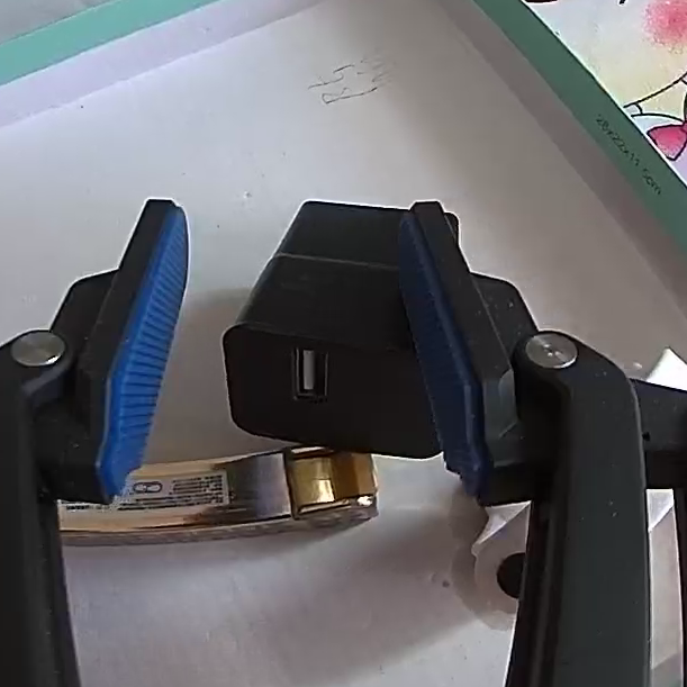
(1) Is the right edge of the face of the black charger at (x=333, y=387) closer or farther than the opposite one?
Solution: closer
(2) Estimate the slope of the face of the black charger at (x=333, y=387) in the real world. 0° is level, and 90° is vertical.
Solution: 58°
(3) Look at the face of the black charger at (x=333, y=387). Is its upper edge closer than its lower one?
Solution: yes
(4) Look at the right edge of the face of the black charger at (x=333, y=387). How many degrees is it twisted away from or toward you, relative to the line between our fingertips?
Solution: toward me by 17°
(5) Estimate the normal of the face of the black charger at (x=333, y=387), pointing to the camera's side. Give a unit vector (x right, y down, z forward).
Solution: x=-0.23, y=0.62, z=-0.75
